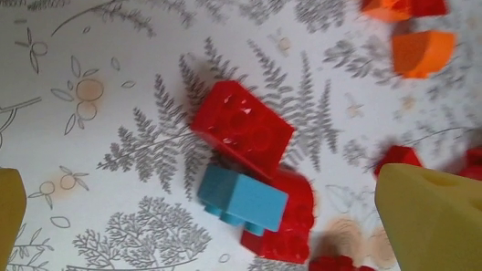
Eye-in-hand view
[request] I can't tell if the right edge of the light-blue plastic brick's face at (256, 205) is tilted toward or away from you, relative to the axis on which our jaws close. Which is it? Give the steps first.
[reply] Normal (right, down, forward): [0.53, 0.09, -0.84]
Line between the fingertips: [0.99, -0.03, 0.11]
Result: Away
